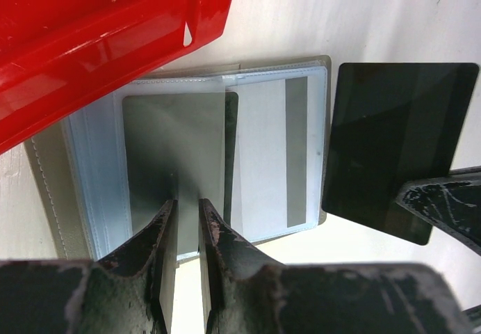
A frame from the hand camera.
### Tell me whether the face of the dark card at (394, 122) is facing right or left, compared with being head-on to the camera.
Left

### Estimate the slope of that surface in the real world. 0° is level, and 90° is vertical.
73 degrees

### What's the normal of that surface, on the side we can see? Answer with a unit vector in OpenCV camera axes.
[-0.63, 0.14, -0.76]

